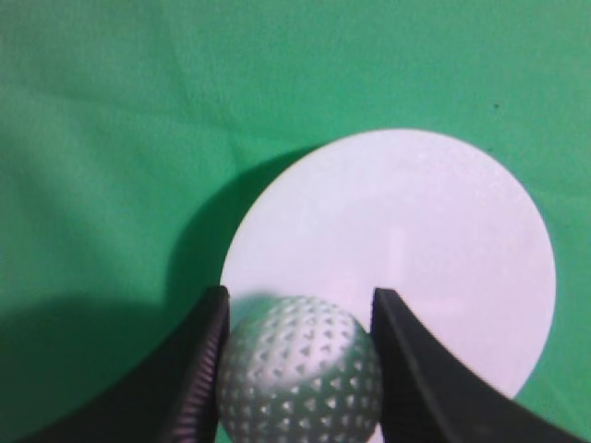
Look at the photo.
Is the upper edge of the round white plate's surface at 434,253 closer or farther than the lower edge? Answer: Closer
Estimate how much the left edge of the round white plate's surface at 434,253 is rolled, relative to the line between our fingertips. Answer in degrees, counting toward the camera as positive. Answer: 0
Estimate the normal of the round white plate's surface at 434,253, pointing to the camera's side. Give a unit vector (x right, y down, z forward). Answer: x=-0.01, y=0.17, z=-0.99
